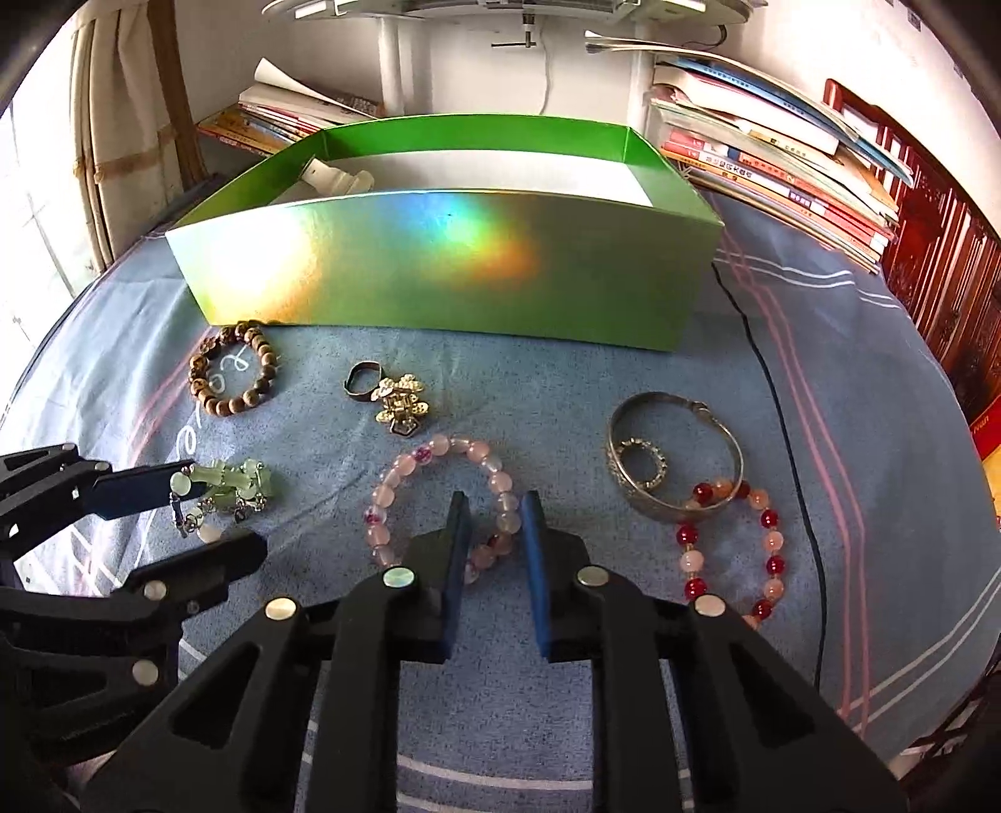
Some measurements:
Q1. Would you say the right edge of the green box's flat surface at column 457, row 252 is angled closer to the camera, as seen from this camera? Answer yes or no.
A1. yes

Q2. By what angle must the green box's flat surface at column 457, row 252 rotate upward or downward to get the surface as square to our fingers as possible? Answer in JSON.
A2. {"turn": "up", "degrees": 38}

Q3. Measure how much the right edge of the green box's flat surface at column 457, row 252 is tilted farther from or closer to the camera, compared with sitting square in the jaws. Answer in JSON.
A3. {"direction": "closer", "degrees": 6}

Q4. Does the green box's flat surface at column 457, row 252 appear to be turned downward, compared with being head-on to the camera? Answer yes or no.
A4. yes

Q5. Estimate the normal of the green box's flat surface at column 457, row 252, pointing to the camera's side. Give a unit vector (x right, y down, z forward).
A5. x=-0.10, y=0.79, z=-0.60

